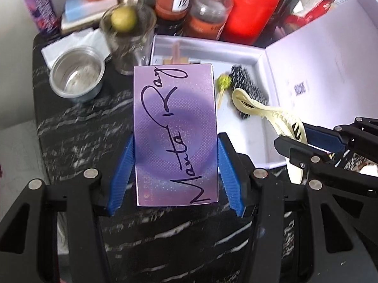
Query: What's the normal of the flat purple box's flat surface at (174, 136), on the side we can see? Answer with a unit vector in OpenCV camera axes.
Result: [0.12, 0.08, -0.99]
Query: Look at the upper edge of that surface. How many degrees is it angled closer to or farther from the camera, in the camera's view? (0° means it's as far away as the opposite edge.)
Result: 3° closer
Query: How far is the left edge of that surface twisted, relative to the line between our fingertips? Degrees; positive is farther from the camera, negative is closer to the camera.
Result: -2
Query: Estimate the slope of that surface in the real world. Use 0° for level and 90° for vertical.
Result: 17°
